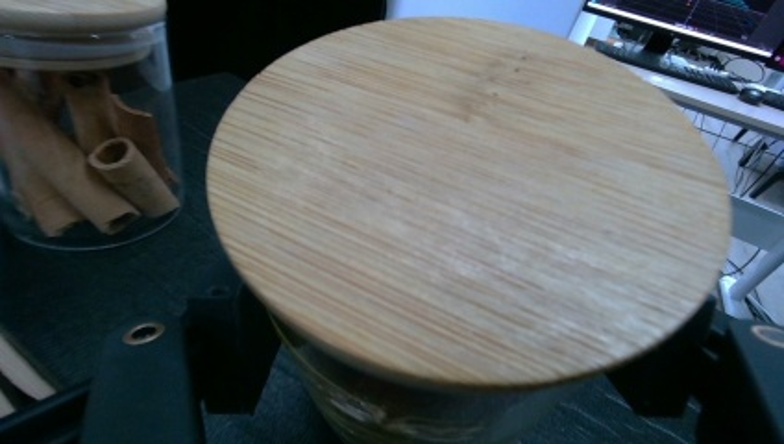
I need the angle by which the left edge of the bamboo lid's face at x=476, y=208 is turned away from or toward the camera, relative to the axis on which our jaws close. 0 degrees.
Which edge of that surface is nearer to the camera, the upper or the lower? Lower.
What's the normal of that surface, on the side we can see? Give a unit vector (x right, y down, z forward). [0.01, -0.58, -0.81]
